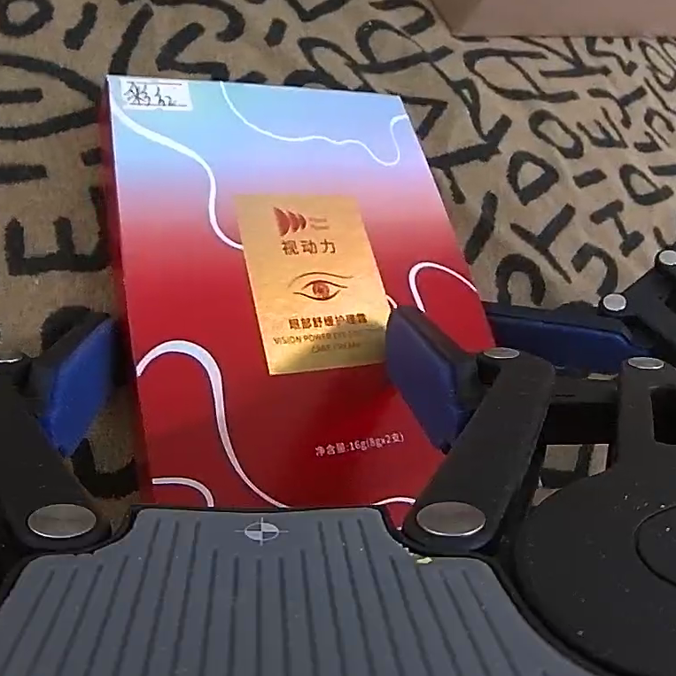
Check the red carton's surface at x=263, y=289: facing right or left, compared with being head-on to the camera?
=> Right.
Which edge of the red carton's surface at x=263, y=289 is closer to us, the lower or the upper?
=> Lower.
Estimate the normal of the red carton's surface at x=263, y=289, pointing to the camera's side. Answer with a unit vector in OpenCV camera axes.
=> (0.35, -0.39, -0.85)
